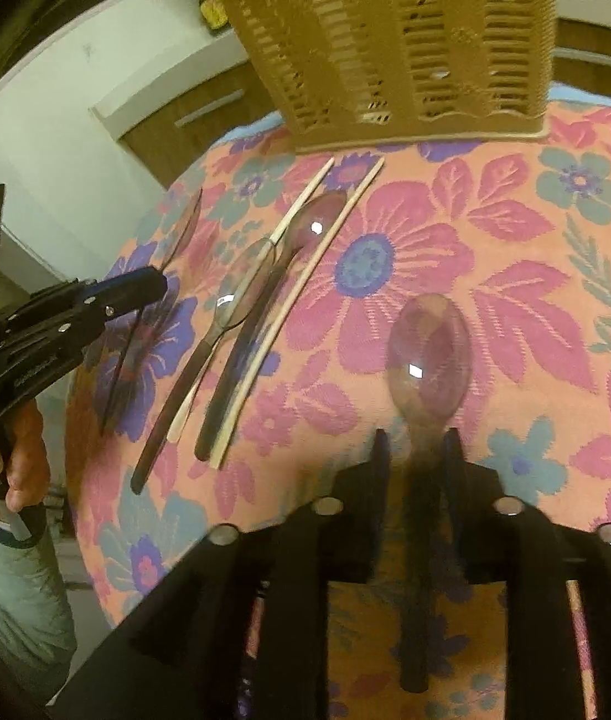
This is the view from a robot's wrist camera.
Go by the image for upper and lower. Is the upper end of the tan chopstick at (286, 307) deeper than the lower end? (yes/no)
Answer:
Yes
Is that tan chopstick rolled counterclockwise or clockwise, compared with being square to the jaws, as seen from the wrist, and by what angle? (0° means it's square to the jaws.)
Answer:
26° clockwise
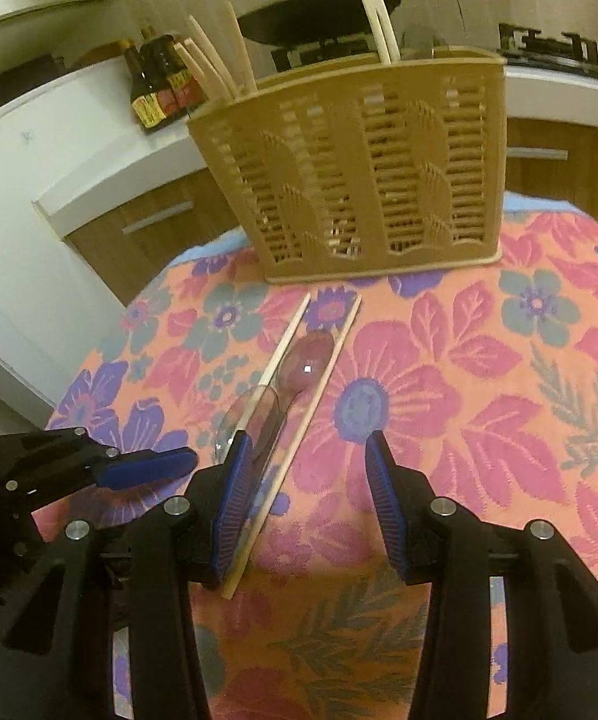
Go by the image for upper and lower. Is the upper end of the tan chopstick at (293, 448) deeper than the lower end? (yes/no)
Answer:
Yes
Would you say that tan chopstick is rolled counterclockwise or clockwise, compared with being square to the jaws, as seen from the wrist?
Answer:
Clockwise
